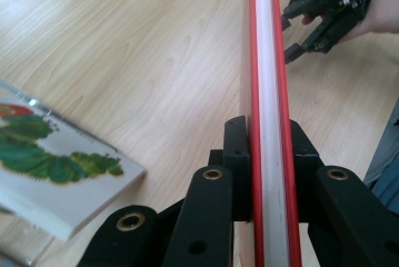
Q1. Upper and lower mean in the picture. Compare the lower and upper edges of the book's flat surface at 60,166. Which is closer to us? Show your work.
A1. Normal (right, down, forward): x=0.49, y=-0.83, z=-0.26
Result: The lower edge

